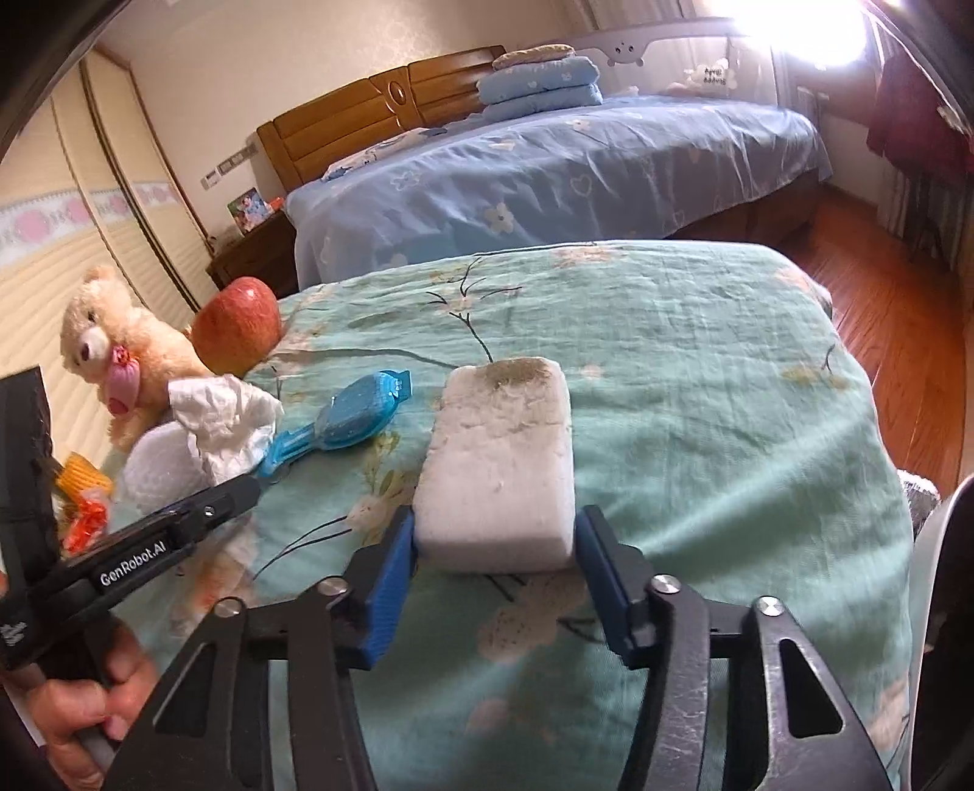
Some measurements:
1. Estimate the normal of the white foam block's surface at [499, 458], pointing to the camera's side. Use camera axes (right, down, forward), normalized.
(-0.23, -0.71, -0.67)
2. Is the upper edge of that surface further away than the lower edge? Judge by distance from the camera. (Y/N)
Y
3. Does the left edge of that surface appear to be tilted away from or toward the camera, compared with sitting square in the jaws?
away
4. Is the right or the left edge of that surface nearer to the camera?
right
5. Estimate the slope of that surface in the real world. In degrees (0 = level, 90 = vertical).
5 deg
